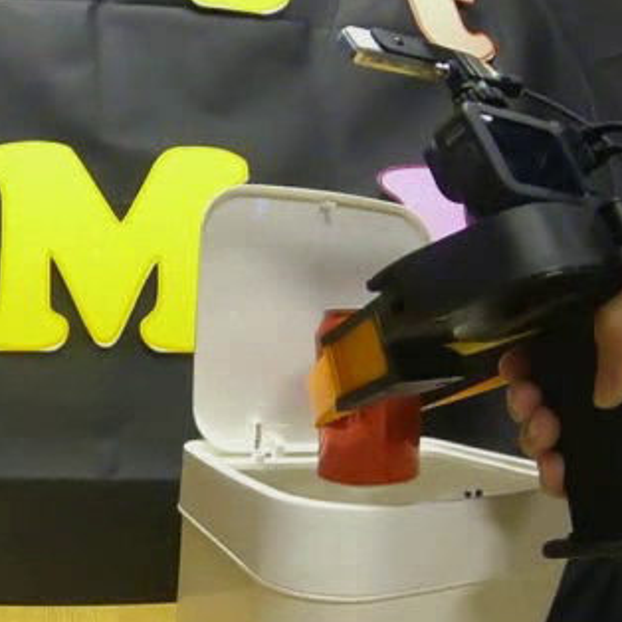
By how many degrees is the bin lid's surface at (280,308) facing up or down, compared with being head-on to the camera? 1 degree down.
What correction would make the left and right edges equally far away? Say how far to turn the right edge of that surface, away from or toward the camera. Turn it 23 degrees toward the camera.
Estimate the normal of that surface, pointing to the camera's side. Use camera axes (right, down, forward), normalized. (0.44, 0.03, -0.90)
